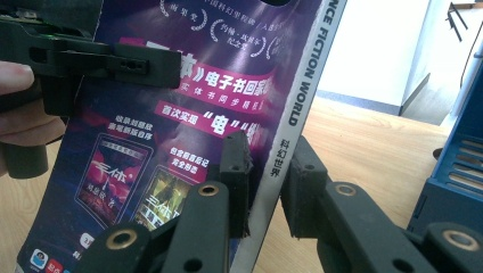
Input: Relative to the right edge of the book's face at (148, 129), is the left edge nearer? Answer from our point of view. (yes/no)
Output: no
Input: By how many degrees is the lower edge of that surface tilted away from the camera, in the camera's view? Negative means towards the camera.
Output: 0
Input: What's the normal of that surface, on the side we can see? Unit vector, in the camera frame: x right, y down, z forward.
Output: x=-0.10, y=0.03, z=-1.00
